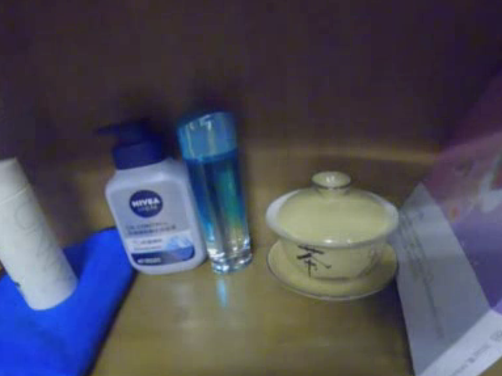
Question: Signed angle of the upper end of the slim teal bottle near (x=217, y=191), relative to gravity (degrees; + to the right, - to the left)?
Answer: 1

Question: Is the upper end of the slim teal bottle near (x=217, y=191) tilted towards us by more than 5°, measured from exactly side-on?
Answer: yes

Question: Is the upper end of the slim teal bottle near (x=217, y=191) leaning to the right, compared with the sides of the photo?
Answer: no

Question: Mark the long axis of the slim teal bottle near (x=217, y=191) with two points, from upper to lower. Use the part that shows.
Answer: (x=202, y=112) and (x=232, y=272)

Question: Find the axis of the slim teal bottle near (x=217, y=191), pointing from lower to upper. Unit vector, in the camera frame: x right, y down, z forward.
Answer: (-0.10, -0.90, -0.42)

